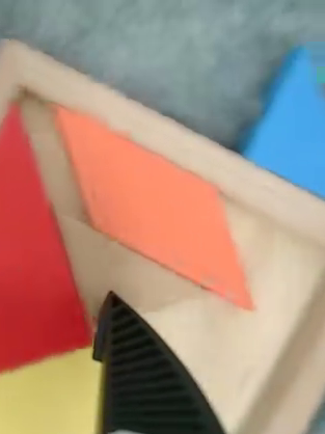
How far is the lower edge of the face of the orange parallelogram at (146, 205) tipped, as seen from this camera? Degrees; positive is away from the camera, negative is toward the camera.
-2
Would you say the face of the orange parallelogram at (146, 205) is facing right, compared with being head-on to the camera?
Yes.
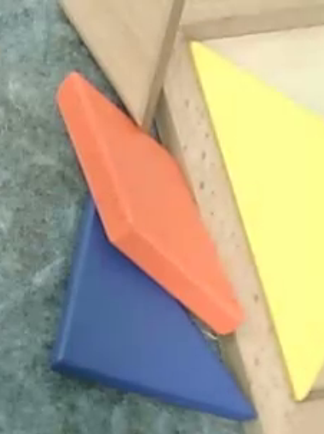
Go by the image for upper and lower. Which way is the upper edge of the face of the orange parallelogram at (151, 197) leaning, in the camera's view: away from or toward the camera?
Away.
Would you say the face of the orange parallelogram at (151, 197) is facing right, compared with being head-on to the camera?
Yes.
